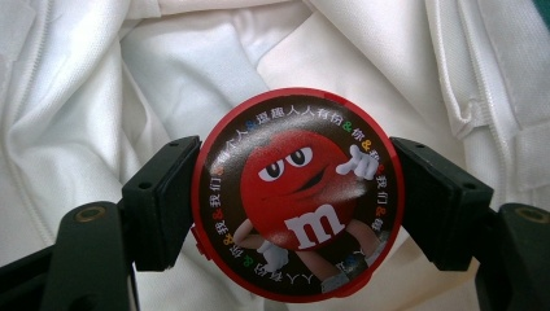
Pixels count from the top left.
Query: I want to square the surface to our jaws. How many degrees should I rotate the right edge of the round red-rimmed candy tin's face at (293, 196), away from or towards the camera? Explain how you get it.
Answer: Normal (right, down, forward): x=0.02, y=-0.09, z=-1.00
Line between the fingertips: x=1.00, y=0.00, z=0.00
Result: Turn it towards the camera by 1°
